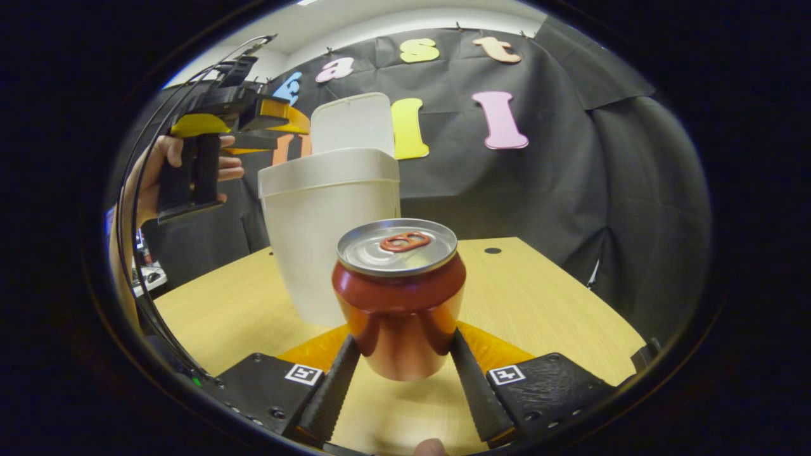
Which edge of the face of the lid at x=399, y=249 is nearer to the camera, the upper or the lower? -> lower
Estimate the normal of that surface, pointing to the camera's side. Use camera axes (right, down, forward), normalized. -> x=-0.05, y=-0.88, z=-0.46
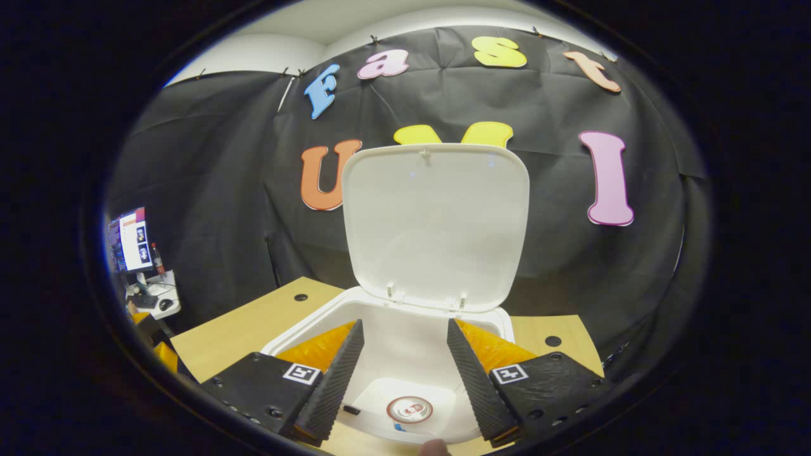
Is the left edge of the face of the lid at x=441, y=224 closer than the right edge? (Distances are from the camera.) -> no
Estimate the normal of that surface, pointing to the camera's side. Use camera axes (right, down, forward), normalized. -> x=-0.38, y=0.24, z=-0.89
